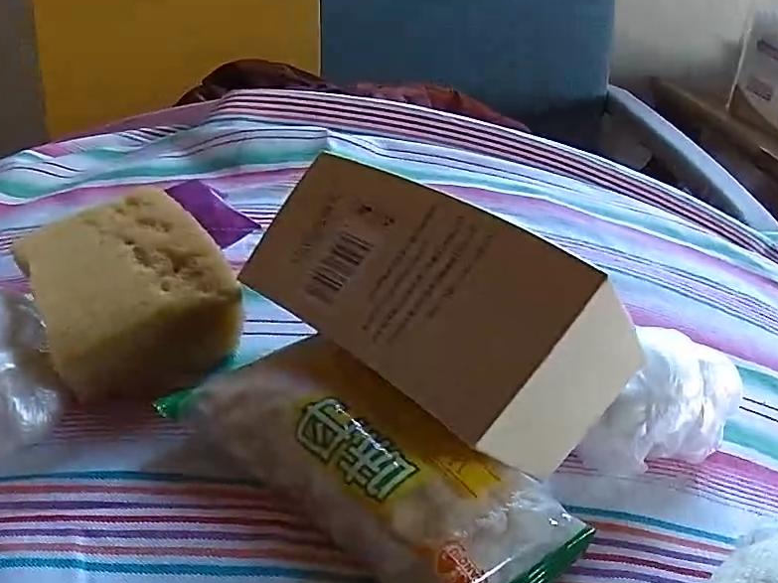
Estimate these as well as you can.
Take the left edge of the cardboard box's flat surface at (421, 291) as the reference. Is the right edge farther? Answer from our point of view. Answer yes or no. No.
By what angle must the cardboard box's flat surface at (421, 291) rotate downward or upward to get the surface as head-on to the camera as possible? Turn it 25 degrees down.
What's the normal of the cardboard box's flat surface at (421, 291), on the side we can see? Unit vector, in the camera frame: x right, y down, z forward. (-0.52, -0.37, -0.77)
